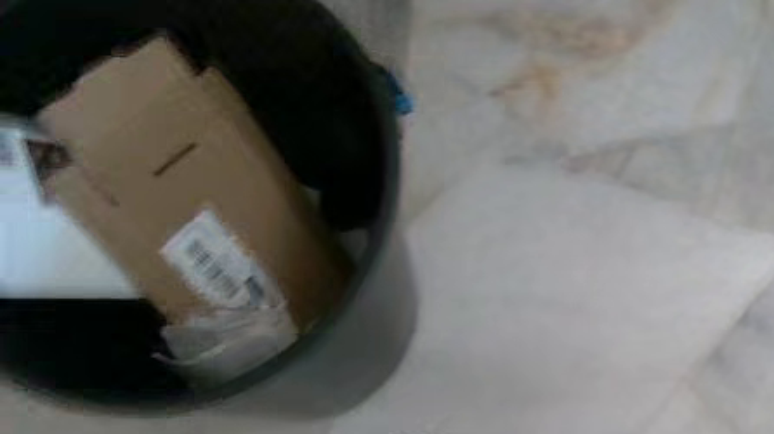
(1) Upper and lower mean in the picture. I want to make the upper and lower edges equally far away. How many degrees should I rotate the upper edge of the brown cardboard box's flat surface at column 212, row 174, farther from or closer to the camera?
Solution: Turn it closer to the camera by 5°
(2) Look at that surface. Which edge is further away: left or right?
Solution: The right edge
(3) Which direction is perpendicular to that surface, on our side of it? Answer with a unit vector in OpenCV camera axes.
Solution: [0.51, -0.03, -0.86]
